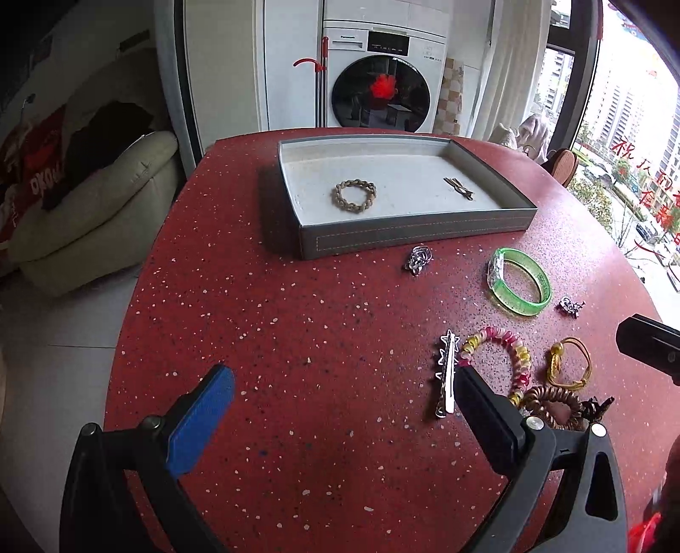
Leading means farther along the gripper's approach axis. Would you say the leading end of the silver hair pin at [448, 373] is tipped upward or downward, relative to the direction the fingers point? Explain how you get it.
Ends: upper [449, 329]; lower [444, 418]
Axis, lower to upper (right, down, forward): x=0.28, y=-0.64, z=0.71
Fingers: x=0.00, y=-0.21, z=0.98
Result: Up

